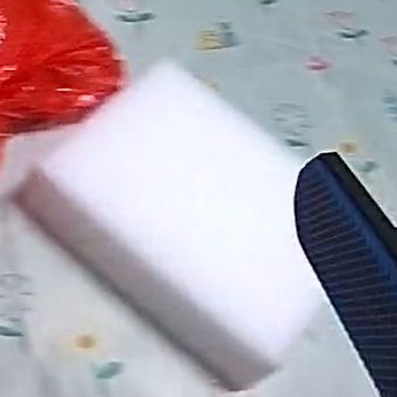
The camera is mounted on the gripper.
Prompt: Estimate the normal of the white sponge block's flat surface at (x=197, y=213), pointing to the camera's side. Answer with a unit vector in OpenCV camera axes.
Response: x=0.31, y=-0.48, z=-0.82

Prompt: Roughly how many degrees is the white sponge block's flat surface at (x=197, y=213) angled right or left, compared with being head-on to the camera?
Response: 20° right

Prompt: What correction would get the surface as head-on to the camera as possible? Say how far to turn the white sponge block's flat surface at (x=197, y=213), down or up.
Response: turn it 29° down

